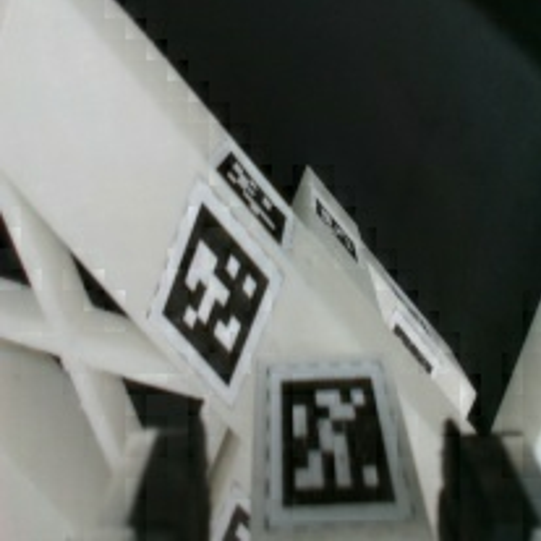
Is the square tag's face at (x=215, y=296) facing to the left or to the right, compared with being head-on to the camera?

to the left

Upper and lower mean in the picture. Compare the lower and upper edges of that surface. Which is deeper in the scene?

the lower edge

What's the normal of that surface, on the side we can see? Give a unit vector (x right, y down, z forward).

[-0.11, 0.25, -0.96]

